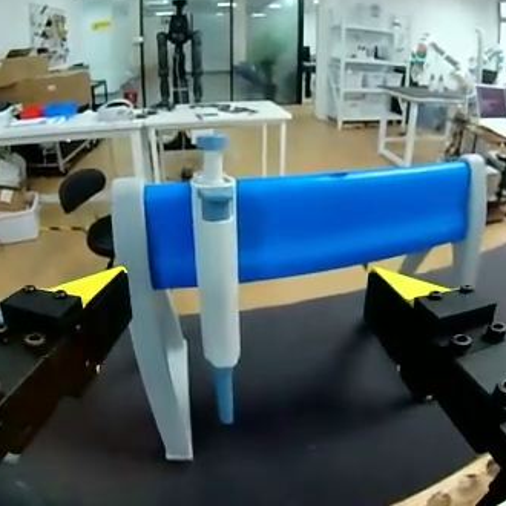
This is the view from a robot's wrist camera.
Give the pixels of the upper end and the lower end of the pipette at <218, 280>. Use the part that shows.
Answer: <212, 132> and <229, 424>
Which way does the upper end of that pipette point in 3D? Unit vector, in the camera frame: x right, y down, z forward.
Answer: [-0.01, -0.93, -0.38]
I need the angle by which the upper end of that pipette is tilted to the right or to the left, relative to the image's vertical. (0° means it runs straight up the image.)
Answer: 3 degrees to the left.
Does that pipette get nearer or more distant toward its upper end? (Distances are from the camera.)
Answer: Nearer.
